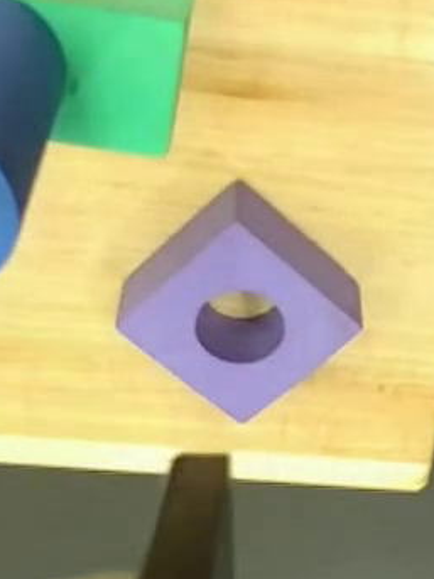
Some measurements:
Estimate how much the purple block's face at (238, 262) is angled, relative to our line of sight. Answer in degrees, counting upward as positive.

-22

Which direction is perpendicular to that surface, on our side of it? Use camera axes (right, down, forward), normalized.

[0.02, 0.40, -0.92]

